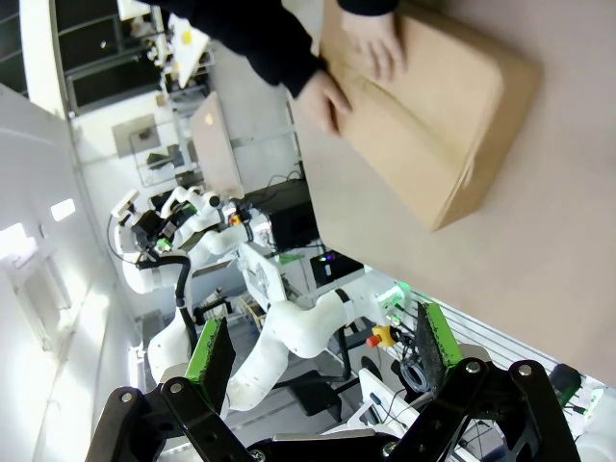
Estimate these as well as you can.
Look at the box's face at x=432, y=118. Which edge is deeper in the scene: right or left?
left
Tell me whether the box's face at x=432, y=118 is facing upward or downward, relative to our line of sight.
down
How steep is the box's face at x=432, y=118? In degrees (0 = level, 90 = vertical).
2 deg
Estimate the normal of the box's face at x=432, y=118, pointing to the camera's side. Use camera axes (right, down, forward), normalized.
(-0.85, 0.33, -0.40)
